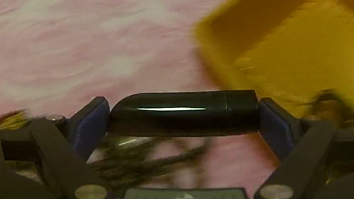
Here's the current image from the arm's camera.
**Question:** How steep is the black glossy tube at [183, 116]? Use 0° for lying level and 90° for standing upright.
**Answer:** 13 deg

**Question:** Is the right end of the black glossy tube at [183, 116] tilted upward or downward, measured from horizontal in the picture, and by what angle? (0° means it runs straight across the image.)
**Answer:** Up by 2 deg

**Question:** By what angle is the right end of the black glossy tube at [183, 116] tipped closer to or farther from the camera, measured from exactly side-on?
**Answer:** Closer by 2 deg

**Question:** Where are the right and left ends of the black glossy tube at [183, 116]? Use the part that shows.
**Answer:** [260, 111] and [106, 118]

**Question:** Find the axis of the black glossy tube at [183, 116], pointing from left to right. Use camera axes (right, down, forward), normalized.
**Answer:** x=1.00, y=-0.04, z=-0.05

